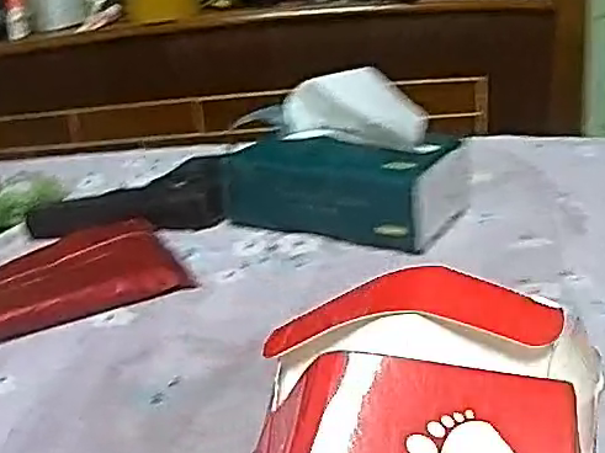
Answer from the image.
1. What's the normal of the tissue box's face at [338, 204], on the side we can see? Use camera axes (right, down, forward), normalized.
(-0.53, 0.30, -0.79)
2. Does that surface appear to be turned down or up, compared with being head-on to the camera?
down
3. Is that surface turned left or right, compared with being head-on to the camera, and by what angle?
31° left
